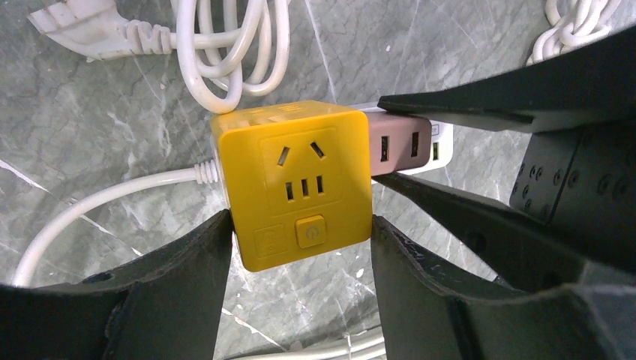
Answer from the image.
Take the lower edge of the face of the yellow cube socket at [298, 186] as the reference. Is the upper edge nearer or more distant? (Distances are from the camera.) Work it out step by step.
Normal (right, down, forward): x=0.32, y=0.26, z=-0.91
Result: Nearer.
